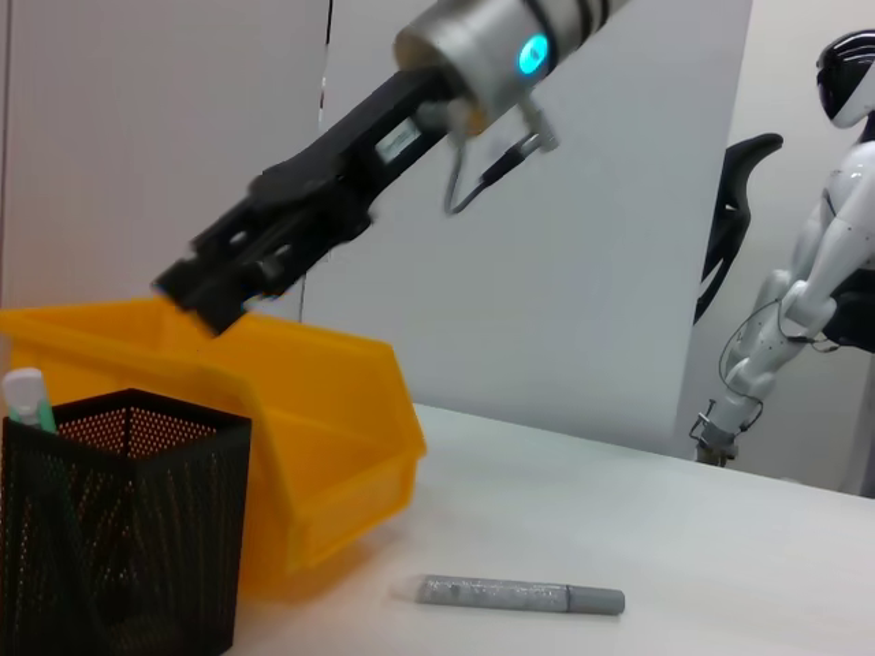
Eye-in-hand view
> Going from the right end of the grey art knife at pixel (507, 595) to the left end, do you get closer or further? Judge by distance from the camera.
Closer.
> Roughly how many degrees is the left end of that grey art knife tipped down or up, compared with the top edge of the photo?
Up by 4°.
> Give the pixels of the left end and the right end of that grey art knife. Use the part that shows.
(394, 587) and (625, 604)
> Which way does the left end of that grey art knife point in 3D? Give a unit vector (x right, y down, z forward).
x=-0.99, y=-0.10, z=-0.10
